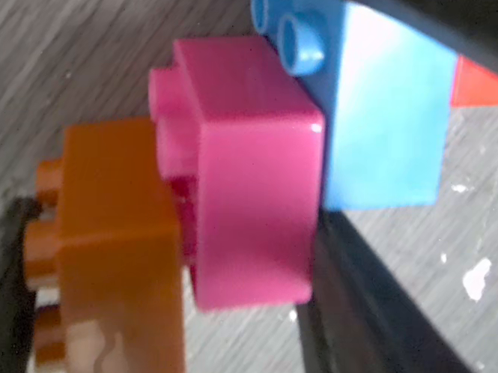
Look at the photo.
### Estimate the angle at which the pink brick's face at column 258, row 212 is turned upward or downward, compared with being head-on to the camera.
down by 32 deg

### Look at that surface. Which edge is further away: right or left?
right

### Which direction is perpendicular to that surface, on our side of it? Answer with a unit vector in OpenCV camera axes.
[0.24, 0.48, -0.84]

